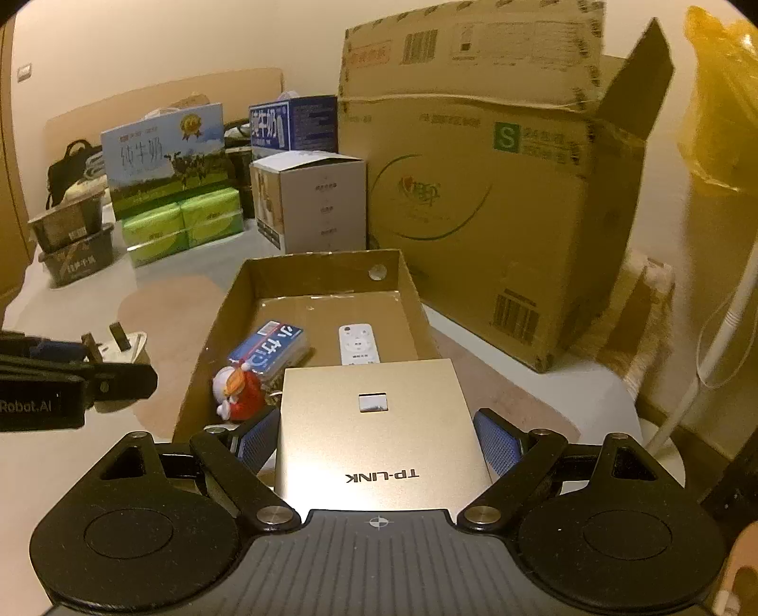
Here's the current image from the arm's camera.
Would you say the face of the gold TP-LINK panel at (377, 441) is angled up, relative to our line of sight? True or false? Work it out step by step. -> Normal (right, down, forward): (0.01, -0.78, -0.62)
Result: true
